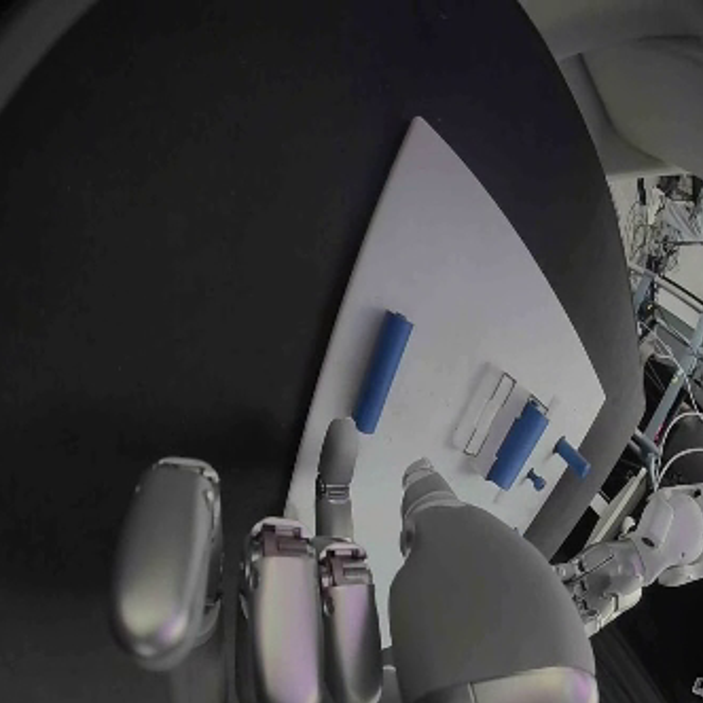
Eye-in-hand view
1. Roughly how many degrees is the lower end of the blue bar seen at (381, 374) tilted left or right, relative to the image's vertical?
Left by 18°.
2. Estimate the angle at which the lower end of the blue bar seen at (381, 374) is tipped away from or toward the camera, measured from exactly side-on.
Away from the camera by 12°.
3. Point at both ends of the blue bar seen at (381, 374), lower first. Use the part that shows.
(362, 432) and (401, 315)
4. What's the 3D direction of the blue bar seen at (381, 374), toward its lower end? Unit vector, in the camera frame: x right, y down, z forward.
[-0.34, 0.93, 0.18]
